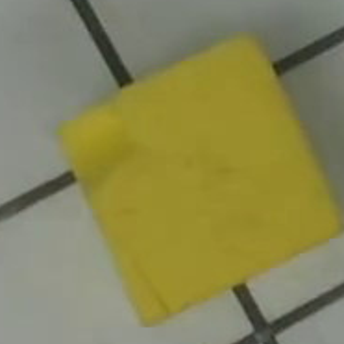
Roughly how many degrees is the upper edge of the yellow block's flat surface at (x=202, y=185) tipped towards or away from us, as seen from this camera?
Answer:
away by 5°
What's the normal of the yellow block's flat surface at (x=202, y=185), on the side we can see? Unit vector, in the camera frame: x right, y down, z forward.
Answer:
x=-0.04, y=-0.09, z=-1.00
